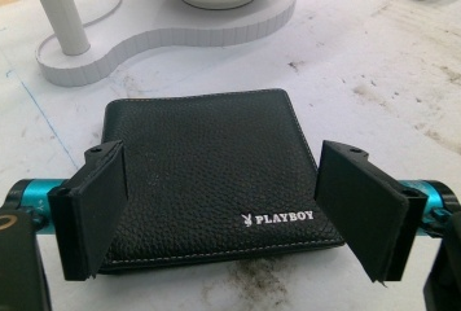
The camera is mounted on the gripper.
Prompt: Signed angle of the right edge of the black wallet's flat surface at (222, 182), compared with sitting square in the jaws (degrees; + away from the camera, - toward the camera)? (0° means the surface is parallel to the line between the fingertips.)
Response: -1

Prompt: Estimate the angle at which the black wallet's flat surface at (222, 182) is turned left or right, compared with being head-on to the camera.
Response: right by 4 degrees

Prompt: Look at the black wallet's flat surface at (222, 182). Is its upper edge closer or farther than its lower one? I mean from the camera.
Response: farther

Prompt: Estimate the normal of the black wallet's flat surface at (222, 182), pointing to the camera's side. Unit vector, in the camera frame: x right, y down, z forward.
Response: [0.08, -0.55, -0.83]

